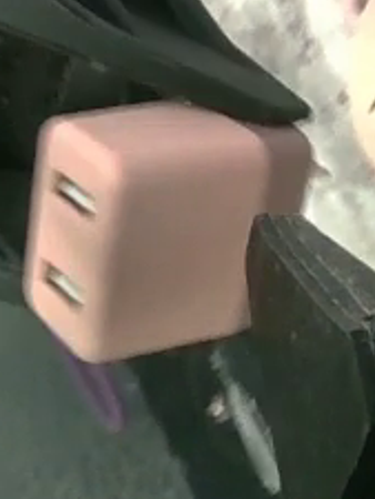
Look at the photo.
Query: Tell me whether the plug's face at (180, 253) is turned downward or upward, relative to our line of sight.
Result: down
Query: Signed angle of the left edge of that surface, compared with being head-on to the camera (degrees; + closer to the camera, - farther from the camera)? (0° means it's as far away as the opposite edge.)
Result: 35
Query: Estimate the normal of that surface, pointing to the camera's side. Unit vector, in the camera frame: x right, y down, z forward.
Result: x=0.51, y=0.43, z=-0.74
